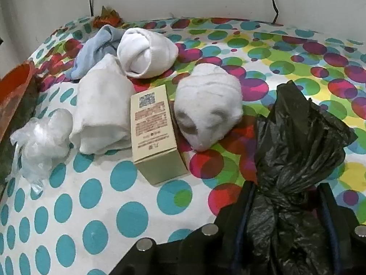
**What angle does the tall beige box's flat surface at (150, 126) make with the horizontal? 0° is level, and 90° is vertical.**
1 deg

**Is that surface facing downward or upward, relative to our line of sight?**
up

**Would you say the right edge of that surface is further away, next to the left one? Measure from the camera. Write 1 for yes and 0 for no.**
0

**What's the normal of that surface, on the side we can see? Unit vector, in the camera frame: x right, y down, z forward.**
[-0.26, -0.59, -0.76]

